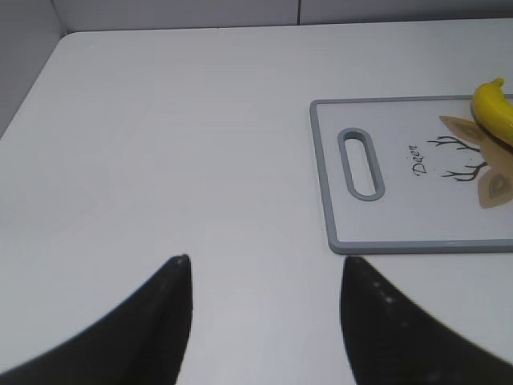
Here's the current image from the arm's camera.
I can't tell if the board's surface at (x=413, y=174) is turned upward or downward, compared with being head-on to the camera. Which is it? up
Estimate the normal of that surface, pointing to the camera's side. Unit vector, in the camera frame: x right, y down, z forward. [-0.03, -0.62, -0.78]
